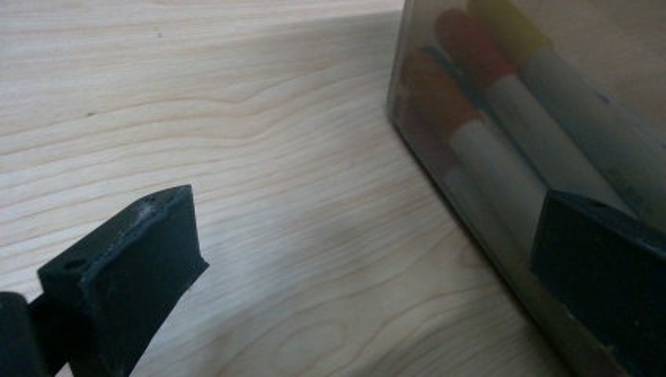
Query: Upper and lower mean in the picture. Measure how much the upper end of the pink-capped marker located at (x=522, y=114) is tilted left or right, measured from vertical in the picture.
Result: 39 deg left
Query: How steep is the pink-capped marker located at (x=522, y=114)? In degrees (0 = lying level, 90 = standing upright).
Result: 8 deg
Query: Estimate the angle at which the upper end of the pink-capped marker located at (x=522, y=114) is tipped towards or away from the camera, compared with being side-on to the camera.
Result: 18 deg away from the camera
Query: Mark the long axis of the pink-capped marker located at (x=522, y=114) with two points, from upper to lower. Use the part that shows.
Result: (x=442, y=14) and (x=610, y=224)
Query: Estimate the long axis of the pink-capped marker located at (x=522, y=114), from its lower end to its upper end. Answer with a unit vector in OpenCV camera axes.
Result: x=-0.40, y=-0.84, z=0.37
